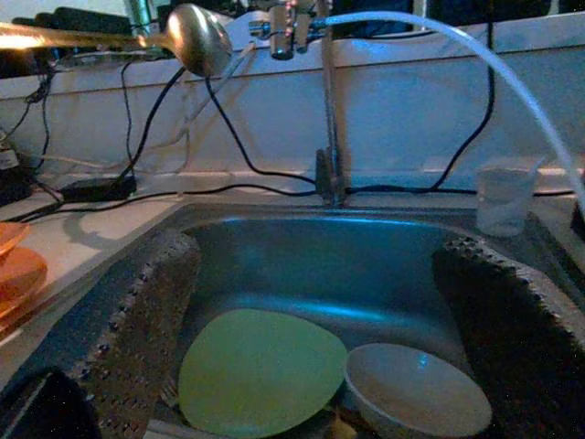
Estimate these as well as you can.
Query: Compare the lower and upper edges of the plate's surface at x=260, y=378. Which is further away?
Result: upper
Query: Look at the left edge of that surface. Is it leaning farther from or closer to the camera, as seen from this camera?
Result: farther
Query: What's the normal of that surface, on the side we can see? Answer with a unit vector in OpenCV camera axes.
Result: x=-0.09, y=-0.88, z=-0.47
